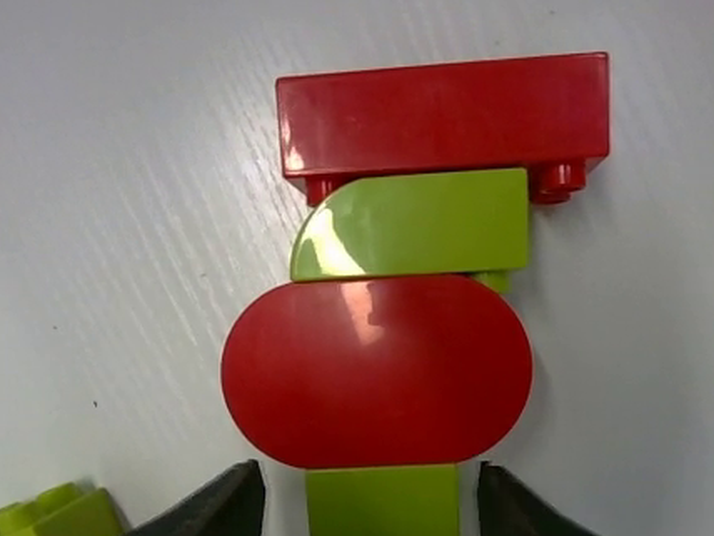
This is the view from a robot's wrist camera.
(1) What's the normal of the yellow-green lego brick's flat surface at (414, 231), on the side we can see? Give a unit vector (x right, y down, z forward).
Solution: (-0.09, -0.05, -0.99)
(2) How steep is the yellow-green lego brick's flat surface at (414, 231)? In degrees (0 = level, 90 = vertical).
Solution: 2 degrees
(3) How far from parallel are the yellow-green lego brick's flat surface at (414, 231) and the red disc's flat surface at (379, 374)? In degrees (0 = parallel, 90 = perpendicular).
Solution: 1 degree
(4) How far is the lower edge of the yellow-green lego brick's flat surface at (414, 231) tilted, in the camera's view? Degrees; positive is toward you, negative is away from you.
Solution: 6
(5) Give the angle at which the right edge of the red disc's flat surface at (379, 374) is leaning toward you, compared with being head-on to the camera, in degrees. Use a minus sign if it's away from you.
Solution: 4
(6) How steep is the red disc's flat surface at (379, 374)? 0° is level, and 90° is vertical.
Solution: 2 degrees
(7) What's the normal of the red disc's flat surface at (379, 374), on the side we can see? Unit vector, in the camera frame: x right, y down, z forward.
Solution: (-0.11, -0.07, -0.99)
